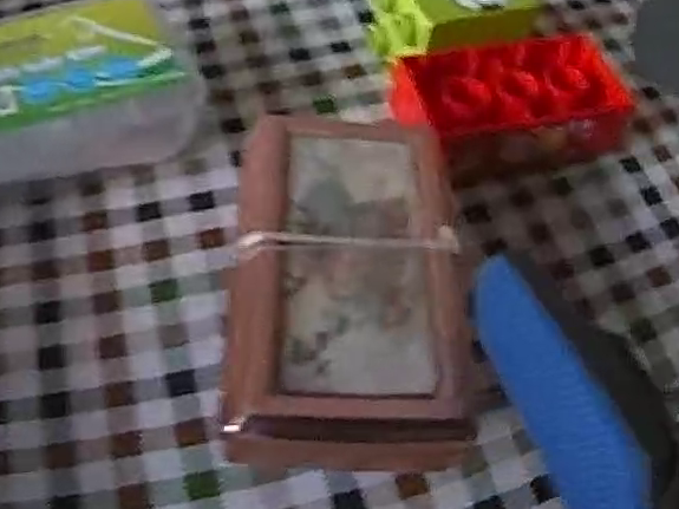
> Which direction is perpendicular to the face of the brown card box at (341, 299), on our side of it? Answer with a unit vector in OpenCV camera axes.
x=0.13, y=-0.57, z=-0.81
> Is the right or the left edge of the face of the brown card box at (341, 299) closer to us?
Left.
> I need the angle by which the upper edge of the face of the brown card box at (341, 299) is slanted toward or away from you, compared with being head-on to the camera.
Away by 31 deg.
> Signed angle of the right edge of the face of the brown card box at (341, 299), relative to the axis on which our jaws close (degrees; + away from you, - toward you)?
-1
